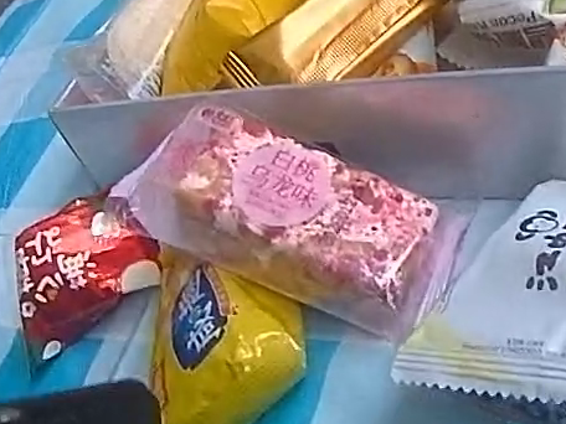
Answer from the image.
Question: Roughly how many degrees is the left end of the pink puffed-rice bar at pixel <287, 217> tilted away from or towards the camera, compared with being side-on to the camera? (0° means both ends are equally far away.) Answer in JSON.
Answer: {"direction": "away", "degrees": 11}

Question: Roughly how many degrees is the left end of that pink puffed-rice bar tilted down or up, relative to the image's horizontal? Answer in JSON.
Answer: {"direction": "up", "degrees": 24}

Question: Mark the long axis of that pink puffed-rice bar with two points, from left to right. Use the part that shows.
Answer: <145, 150> and <432, 280>

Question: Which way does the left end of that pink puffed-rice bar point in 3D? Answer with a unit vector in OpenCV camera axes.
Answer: [-0.90, -0.38, 0.20]

